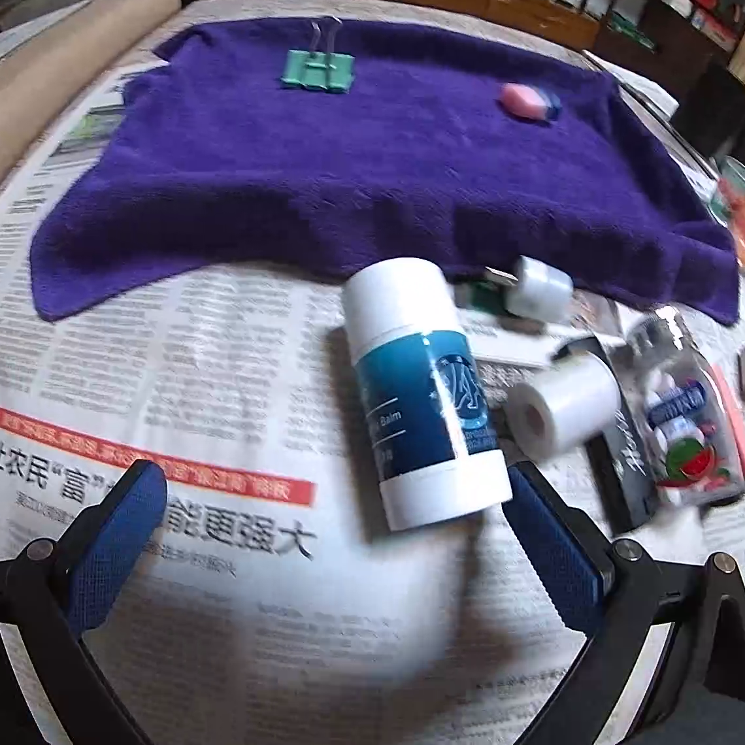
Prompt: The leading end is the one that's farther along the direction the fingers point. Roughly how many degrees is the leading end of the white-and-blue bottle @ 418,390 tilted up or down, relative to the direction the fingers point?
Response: 56° up

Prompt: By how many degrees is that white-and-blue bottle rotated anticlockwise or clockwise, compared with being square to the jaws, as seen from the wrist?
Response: 12° anticlockwise

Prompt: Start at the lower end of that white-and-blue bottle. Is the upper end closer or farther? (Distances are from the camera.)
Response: farther

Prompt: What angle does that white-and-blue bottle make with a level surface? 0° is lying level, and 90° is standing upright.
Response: 6°

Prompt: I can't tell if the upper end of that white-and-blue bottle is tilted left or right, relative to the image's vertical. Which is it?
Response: left

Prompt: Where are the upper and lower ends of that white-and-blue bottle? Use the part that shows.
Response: 386,260 and 445,521

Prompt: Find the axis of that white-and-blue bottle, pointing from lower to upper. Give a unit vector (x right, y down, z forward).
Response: (-0.20, -0.95, 0.25)

